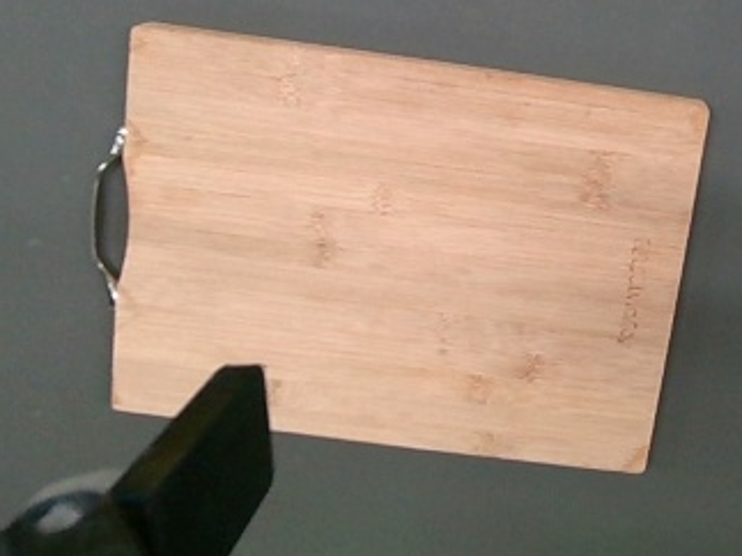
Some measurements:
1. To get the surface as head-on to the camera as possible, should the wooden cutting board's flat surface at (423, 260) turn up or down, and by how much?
Turn it up by 22°
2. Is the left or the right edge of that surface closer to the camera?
The right edge
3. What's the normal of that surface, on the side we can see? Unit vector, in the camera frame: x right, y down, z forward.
(-0.20, 0.38, -0.90)
